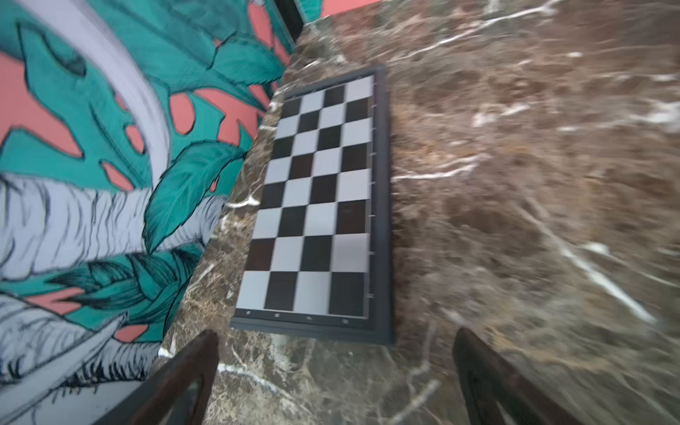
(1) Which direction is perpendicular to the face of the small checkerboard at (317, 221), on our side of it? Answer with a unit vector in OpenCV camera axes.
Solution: [-0.34, -0.42, -0.84]
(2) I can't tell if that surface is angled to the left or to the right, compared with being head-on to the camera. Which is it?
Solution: left
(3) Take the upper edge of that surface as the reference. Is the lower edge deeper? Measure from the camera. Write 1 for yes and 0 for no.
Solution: 0
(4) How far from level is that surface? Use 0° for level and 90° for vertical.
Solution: 0°
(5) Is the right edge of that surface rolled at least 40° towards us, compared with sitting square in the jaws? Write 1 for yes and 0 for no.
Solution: 0
